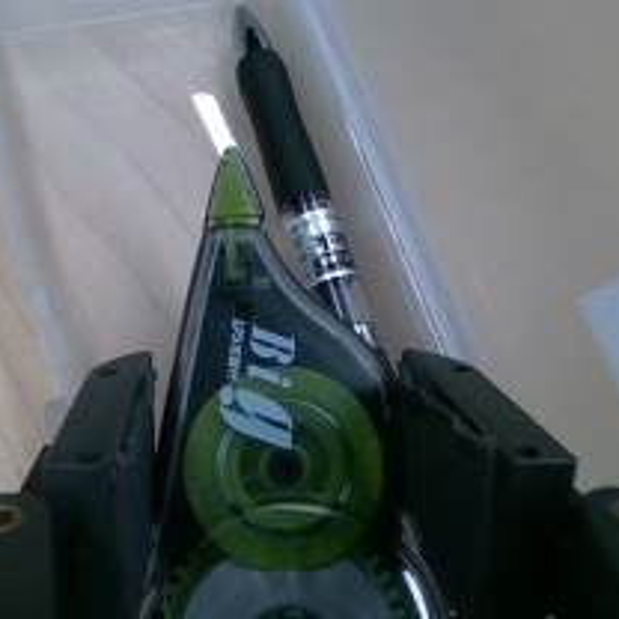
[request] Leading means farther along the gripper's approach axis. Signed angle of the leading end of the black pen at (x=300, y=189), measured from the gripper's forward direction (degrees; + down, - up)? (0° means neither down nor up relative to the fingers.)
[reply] -60
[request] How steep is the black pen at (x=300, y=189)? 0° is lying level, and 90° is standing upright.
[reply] 3°
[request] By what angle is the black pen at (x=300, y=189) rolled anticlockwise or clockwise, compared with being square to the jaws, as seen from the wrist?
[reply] 19° anticlockwise
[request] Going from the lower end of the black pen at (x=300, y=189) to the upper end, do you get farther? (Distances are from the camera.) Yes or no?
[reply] yes
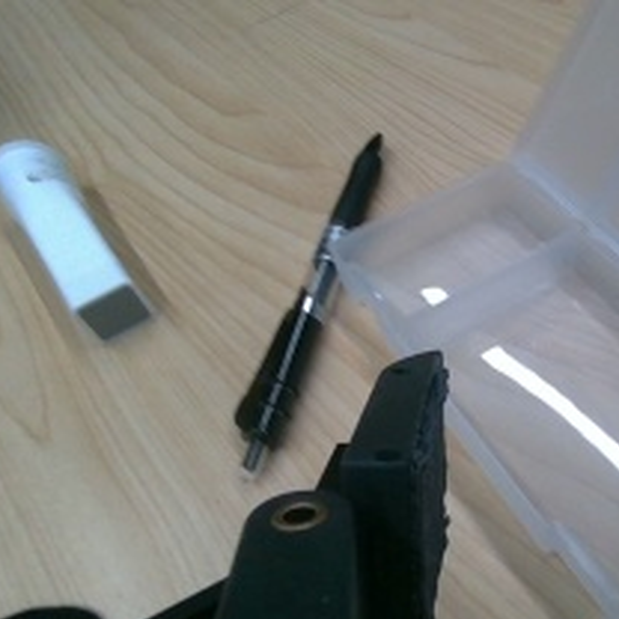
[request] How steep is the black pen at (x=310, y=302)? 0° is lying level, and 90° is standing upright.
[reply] 0°
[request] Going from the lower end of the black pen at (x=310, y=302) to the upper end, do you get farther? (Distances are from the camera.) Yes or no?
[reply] yes
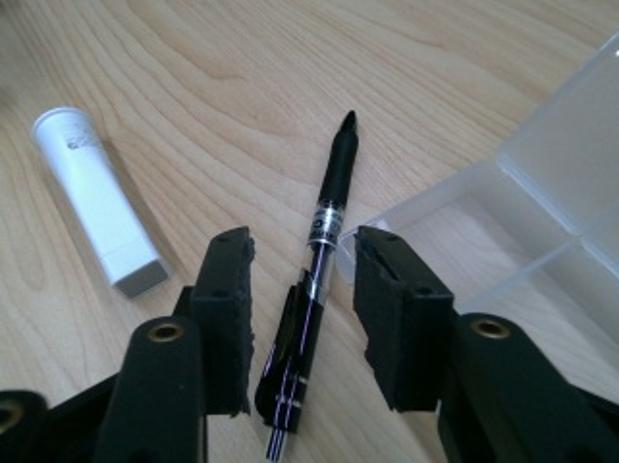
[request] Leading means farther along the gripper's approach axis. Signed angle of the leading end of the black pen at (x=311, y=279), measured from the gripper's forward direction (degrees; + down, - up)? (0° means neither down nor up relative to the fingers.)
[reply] -45
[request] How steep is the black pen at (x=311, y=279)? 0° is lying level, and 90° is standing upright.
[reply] 1°
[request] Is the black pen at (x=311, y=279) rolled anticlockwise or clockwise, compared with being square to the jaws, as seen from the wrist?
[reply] clockwise
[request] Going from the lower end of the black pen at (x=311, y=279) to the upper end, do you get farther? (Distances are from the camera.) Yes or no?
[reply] yes
